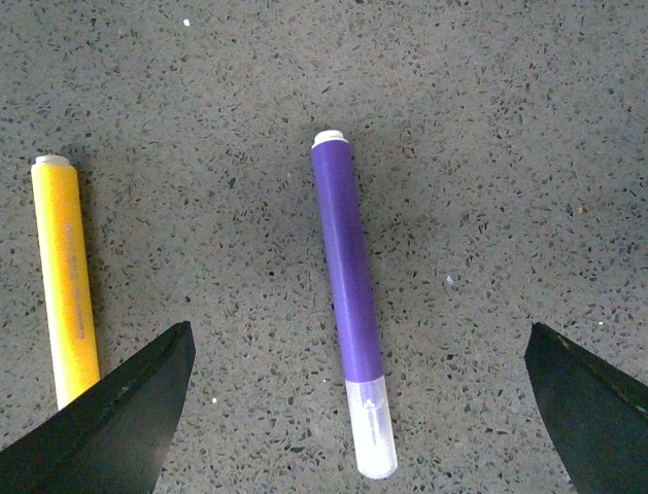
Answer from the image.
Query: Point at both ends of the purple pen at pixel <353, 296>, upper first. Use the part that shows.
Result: <327, 130> and <380, 478>
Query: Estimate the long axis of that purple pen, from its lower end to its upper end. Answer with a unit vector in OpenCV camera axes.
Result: (-0.15, -0.99, 0.08)
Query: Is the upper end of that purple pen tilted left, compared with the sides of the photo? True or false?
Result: true
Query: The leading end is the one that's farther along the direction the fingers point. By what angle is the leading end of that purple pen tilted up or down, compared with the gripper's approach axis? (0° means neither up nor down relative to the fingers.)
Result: 56° up
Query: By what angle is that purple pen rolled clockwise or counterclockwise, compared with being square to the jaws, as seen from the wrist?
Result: 12° counterclockwise
